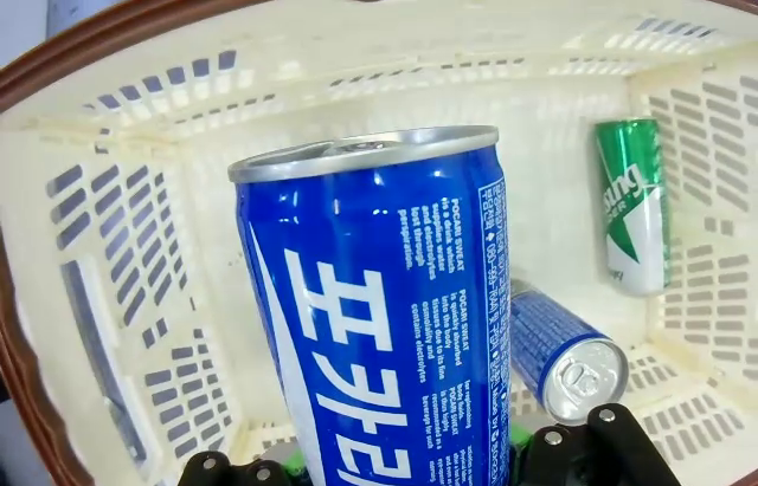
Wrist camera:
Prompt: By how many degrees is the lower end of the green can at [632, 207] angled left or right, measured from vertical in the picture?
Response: 5° right

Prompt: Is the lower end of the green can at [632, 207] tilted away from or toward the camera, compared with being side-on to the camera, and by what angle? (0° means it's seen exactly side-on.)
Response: 6° away

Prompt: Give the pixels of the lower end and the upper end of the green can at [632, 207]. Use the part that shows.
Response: [636, 294] and [622, 119]

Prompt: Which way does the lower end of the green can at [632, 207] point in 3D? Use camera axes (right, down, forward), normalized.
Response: [0.16, 0.98, 0.11]

